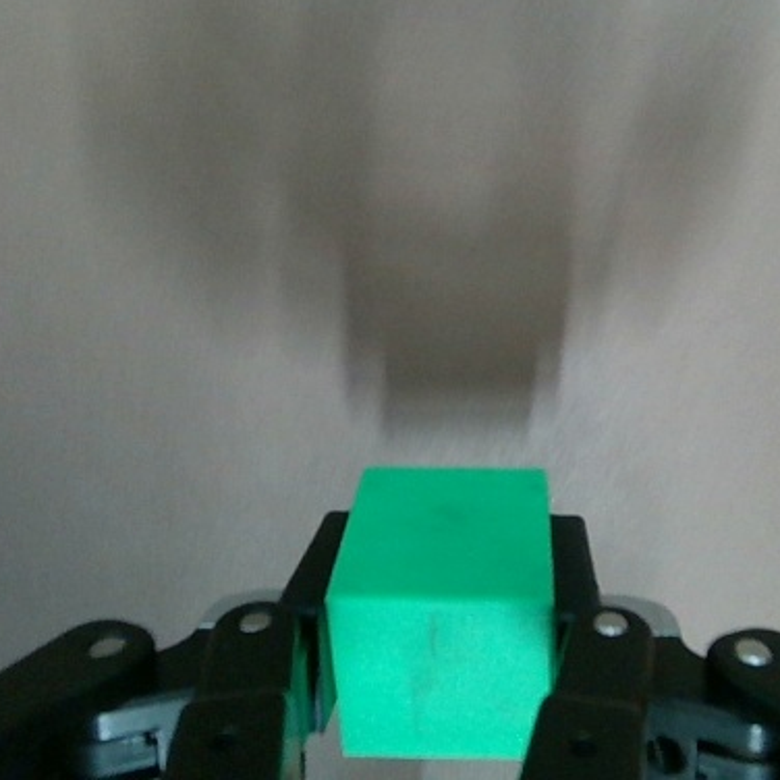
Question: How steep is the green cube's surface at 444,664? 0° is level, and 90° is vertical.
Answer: 2 degrees

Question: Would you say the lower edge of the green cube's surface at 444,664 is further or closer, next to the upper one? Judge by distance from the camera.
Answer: further

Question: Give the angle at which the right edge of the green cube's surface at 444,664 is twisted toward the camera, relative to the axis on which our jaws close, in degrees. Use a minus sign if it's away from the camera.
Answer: 2

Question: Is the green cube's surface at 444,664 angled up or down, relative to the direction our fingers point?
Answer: down

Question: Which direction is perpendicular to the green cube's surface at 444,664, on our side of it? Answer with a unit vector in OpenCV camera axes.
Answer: x=-0.16, y=0.42, z=-0.89

